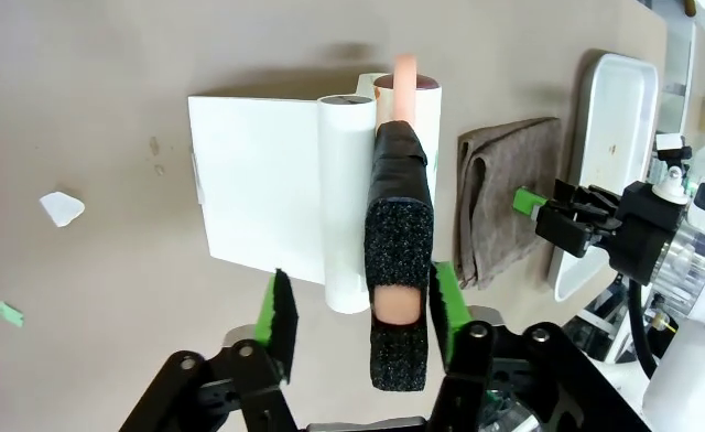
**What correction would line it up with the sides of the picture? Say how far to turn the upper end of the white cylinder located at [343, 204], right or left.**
Turn it 1 degree left.

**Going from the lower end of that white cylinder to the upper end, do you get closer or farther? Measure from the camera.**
Closer.

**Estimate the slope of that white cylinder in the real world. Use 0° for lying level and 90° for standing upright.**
1 degree.

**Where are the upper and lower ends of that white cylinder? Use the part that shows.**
[345, 95] and [342, 313]

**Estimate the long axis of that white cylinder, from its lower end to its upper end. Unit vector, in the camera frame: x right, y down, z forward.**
x=0.02, y=-0.90, z=-0.44

